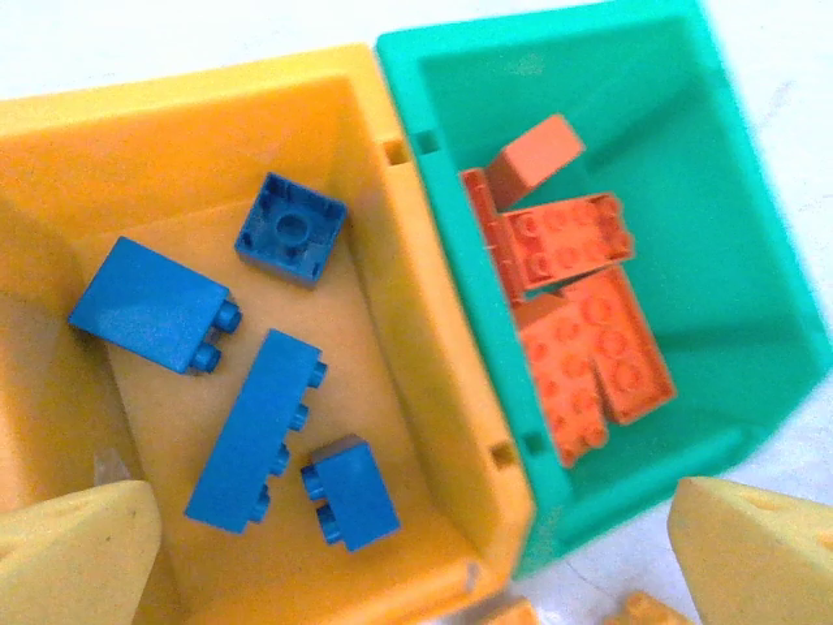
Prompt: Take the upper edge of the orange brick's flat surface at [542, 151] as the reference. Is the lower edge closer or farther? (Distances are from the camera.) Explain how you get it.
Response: Normal (right, down, forward): x=0.23, y=-0.16, z=-0.96
Result: closer

